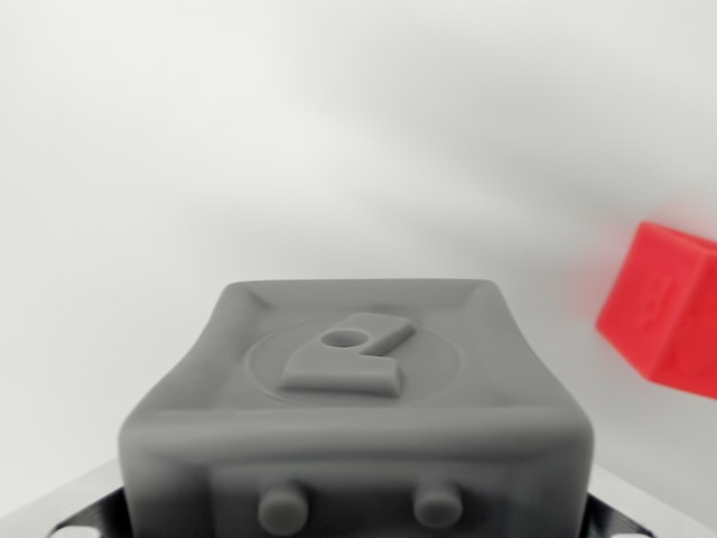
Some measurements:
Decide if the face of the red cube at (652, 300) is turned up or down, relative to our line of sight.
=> Up
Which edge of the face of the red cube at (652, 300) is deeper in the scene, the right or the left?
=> Left
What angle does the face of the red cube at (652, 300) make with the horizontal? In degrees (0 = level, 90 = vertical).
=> 88 degrees
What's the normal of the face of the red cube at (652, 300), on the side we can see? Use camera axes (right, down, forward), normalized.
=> (-0.96, -0.27, -0.08)
